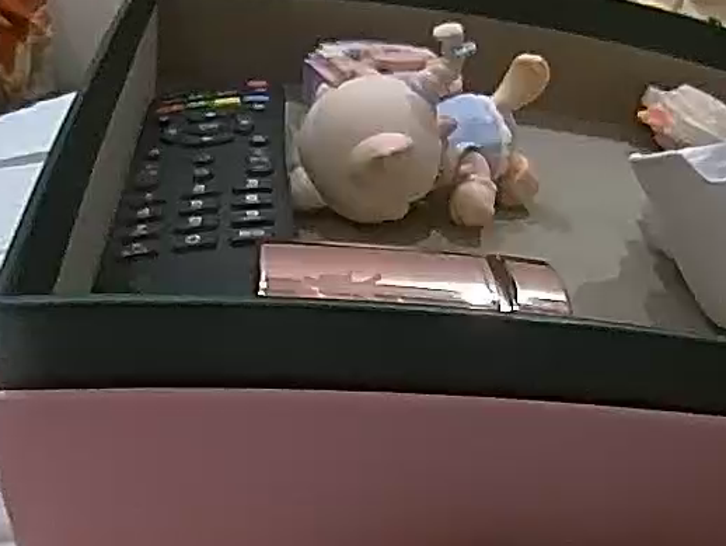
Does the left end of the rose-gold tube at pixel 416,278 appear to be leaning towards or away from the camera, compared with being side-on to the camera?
towards the camera

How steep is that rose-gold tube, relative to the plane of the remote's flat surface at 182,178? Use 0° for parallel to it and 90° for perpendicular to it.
9°

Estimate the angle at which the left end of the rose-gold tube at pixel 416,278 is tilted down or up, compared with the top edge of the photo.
4° up

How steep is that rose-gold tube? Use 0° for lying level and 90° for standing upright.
2°

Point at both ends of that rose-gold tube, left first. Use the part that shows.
260,270 and 572,293

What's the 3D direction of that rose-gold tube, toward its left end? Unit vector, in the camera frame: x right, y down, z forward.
[-0.99, -0.05, -0.13]

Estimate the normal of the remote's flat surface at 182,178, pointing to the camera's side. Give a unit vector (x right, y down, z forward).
[-0.05, -0.86, -0.52]

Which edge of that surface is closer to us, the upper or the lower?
the lower edge

